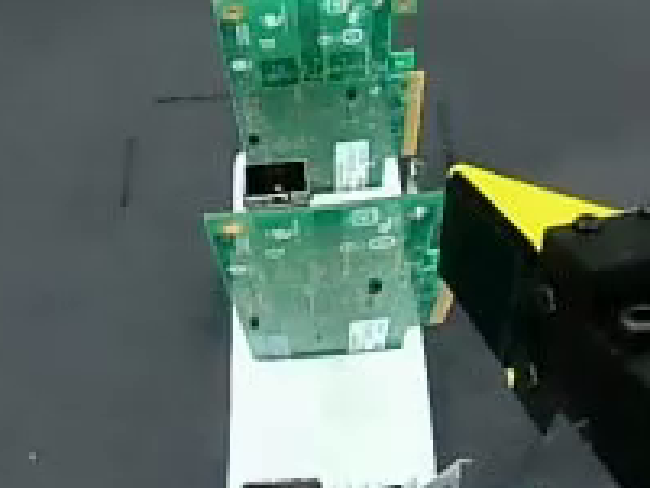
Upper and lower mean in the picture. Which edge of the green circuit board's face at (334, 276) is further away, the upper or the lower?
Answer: lower
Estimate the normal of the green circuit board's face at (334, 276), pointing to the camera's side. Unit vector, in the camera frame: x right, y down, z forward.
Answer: x=0.09, y=0.89, z=-0.45
